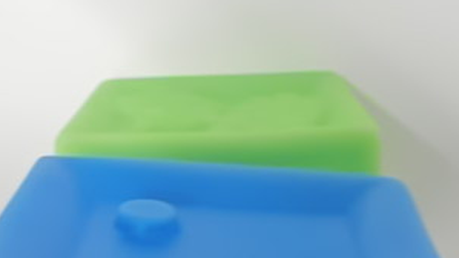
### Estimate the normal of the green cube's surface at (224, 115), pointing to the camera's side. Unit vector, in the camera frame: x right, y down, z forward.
(-0.03, -0.96, -0.28)

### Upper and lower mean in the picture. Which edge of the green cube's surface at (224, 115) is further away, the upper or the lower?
upper

